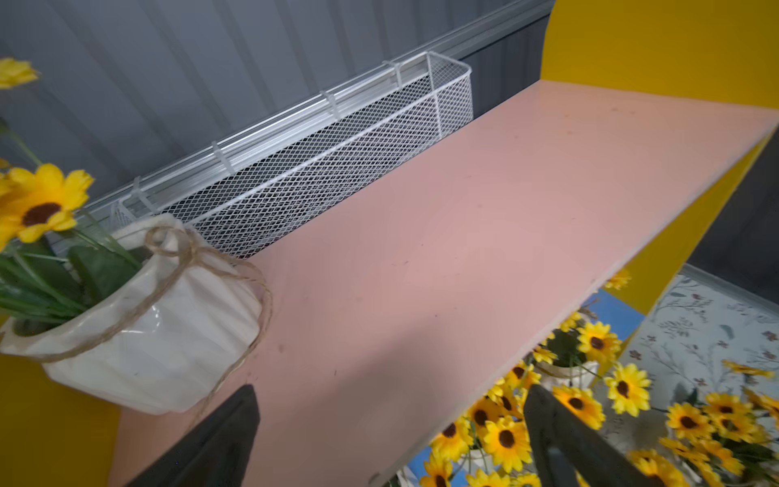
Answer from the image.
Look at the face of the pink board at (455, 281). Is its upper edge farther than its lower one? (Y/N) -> Y
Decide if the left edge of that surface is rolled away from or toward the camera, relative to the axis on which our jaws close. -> away from the camera
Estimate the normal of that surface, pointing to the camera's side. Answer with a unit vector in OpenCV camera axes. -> (-0.26, -0.69, -0.68)
